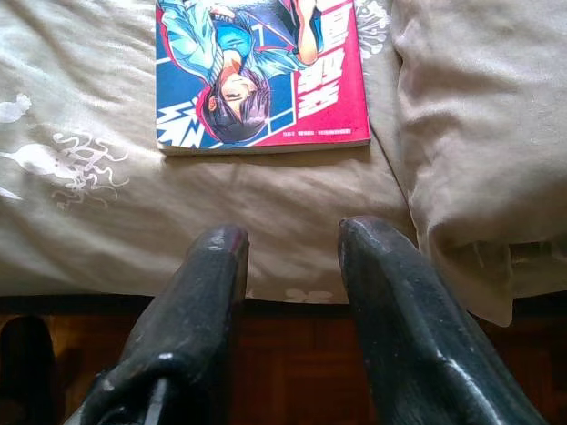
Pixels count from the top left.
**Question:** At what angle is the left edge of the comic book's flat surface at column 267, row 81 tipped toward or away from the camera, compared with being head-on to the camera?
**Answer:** toward the camera by 2°

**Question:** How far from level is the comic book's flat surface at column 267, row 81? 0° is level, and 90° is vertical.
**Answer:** 6°

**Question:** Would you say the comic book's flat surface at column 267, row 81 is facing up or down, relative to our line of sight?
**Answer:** up

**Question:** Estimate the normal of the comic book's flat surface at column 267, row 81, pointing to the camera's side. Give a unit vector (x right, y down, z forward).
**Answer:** [0.07, -0.15, -0.99]

